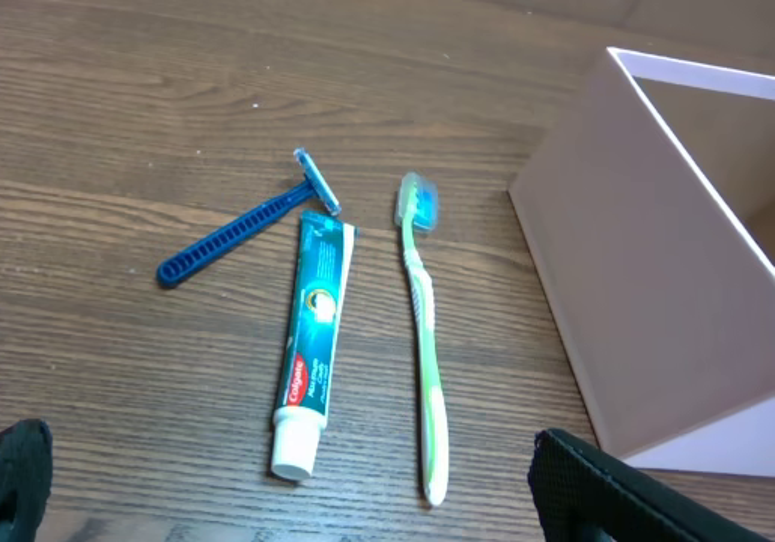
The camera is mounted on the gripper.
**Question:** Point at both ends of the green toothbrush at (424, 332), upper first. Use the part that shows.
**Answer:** (407, 172) and (442, 505)

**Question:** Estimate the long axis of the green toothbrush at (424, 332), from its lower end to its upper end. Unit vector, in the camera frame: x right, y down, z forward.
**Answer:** (-0.05, -0.78, 0.62)

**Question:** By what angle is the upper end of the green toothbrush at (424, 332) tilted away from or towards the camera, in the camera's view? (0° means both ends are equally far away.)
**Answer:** away from the camera by 35 degrees

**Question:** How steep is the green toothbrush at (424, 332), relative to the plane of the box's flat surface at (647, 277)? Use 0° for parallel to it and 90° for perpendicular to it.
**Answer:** 3 degrees

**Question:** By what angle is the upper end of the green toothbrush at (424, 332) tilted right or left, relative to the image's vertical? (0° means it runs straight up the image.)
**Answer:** left by 6 degrees

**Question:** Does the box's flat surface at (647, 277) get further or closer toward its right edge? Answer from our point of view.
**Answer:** closer

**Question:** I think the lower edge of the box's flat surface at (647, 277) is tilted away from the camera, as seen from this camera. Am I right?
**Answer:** no

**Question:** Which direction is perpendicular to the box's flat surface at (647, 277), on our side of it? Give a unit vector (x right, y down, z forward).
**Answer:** (-0.95, -0.13, -0.30)

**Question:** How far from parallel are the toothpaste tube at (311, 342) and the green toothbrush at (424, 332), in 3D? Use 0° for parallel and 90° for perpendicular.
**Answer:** 6 degrees

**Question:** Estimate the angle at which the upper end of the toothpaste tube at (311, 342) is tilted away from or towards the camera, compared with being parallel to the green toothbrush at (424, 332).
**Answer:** away from the camera by 3 degrees

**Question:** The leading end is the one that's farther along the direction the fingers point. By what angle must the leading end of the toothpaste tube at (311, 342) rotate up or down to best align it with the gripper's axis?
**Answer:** turn it down by 22 degrees

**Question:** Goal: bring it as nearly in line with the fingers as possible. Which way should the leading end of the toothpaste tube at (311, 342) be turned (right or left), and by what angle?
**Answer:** turn it left by 9 degrees

